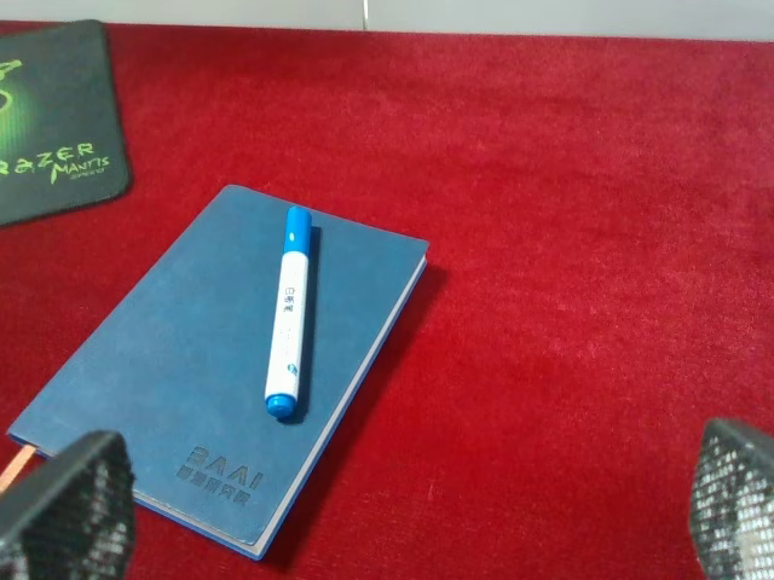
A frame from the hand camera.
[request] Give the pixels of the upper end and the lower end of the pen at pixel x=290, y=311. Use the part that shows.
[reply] x=299, y=207 and x=279, y=417
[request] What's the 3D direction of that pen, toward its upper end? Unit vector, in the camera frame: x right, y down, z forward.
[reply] [-0.01, -0.76, 0.64]
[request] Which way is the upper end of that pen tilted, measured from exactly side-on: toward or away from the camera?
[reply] away from the camera
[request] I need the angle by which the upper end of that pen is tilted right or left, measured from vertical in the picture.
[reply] 5 degrees right
